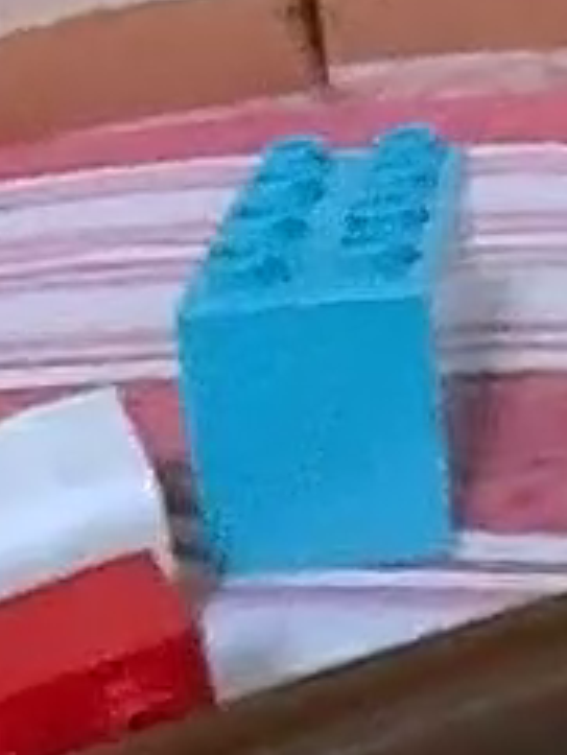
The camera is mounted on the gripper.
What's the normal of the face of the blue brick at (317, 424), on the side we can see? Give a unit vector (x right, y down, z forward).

x=-0.12, y=0.38, z=-0.92

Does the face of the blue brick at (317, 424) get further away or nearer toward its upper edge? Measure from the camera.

Nearer.

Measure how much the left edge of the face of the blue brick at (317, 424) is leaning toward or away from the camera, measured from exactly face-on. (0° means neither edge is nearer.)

7° away.

